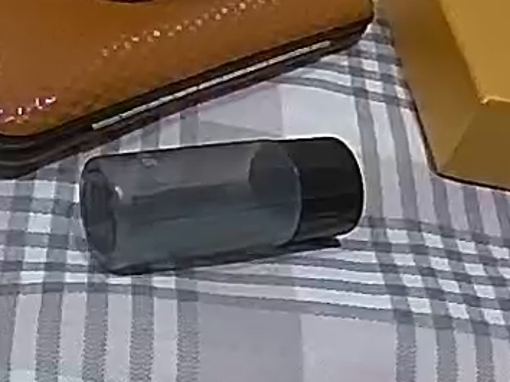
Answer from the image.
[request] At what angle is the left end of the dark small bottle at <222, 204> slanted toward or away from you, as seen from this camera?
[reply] toward by 24 degrees
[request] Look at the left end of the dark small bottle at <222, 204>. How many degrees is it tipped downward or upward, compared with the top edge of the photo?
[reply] down by 6 degrees
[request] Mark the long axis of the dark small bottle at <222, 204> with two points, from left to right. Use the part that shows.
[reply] <80, 222> and <364, 190>
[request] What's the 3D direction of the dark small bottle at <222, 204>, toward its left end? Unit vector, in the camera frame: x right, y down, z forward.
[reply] [-0.90, 0.11, -0.43]
